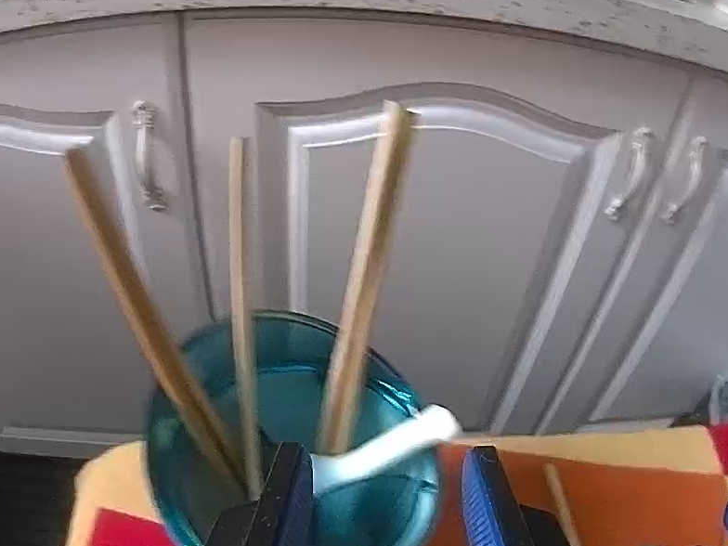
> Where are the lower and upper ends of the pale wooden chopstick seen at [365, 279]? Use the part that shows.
[329, 454] and [403, 104]
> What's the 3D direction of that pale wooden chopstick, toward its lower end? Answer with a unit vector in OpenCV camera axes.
[-0.19, 0.91, 0.36]
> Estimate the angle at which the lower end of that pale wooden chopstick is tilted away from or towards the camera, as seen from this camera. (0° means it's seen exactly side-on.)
away by 24°
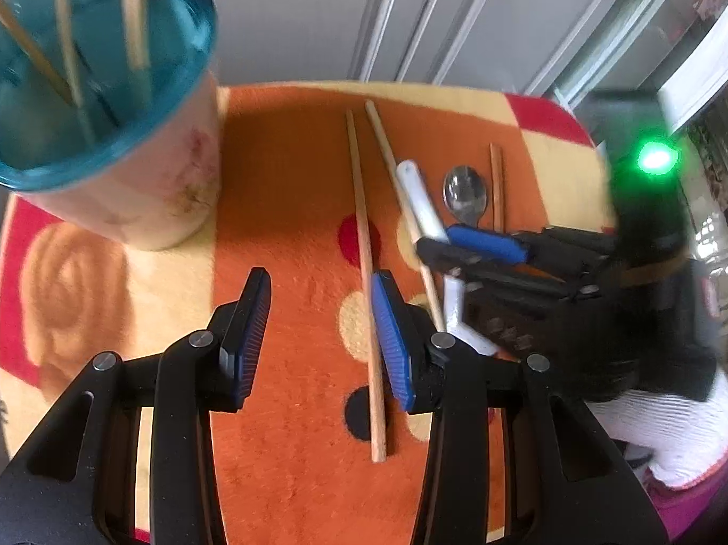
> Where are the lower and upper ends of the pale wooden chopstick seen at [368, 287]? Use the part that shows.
[379, 462] and [348, 110]
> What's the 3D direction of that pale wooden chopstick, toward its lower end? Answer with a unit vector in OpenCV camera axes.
[0.09, 0.98, -0.18]
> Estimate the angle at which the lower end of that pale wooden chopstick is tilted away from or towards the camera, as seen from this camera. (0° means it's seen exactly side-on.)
towards by 10°
